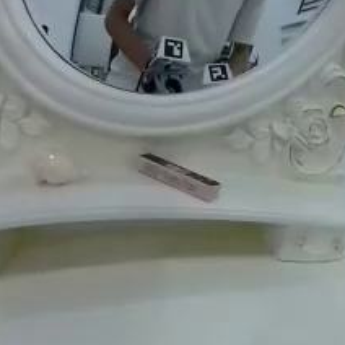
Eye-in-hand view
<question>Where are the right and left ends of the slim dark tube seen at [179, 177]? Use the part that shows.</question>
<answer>[218, 194] and [138, 159]</answer>
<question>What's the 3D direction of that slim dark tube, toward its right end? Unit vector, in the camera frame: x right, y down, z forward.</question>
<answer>(0.70, 0.31, -0.64)</answer>
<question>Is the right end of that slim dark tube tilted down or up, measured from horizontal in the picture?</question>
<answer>down</answer>
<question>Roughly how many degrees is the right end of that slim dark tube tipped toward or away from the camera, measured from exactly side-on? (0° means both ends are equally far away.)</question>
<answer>39° toward</answer>
